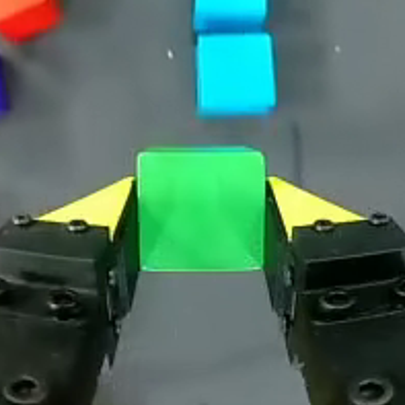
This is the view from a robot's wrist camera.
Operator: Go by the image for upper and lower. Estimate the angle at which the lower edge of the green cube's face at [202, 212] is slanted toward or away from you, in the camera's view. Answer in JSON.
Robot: {"direction": "away", "degrees": 11}
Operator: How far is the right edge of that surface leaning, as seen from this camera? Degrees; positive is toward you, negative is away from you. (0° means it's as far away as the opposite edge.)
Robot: -3
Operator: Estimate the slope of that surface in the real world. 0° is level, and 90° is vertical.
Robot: 4°.
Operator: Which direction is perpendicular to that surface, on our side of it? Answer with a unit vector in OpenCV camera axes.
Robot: (0.05, 0.16, -0.99)
